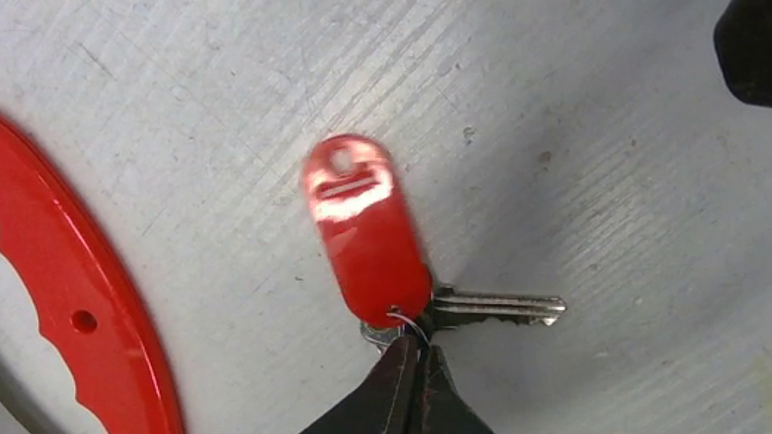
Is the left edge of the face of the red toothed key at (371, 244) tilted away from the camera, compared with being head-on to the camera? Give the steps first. Normal (right, down, forward): [-0.21, 0.20, -0.96]
Result: yes
